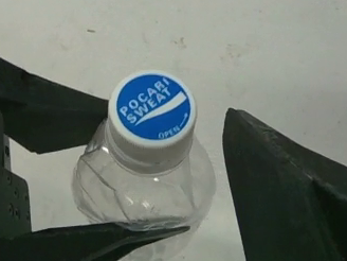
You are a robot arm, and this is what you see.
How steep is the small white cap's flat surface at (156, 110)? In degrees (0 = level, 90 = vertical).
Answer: 20 degrees
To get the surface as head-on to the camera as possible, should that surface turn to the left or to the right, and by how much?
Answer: turn it 5 degrees left
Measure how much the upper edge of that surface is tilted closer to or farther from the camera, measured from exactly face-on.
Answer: 25 degrees farther
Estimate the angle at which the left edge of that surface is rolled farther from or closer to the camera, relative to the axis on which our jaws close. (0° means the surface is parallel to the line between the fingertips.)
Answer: 0 degrees
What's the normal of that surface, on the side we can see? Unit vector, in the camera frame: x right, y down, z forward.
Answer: x=0.11, y=-0.38, z=-0.92
